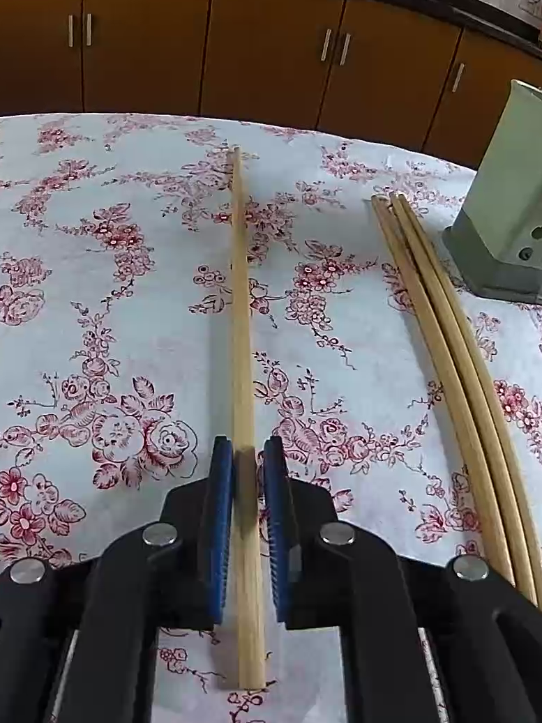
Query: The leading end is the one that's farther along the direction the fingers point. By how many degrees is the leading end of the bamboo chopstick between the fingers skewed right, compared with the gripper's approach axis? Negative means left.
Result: -2
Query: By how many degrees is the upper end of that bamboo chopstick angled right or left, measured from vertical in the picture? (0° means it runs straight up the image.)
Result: 2 deg left
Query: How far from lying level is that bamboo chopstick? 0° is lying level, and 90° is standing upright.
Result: 0 deg
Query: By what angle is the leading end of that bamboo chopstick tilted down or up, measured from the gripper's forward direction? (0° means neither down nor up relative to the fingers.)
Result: 36 deg up
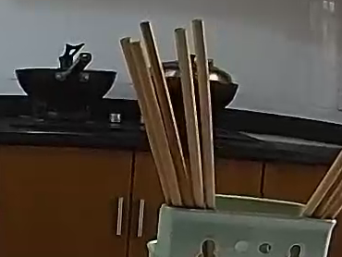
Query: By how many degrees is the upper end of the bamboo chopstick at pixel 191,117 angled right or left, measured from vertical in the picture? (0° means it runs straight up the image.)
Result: 6 deg left
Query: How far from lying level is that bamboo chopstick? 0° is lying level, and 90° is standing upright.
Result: 62 deg
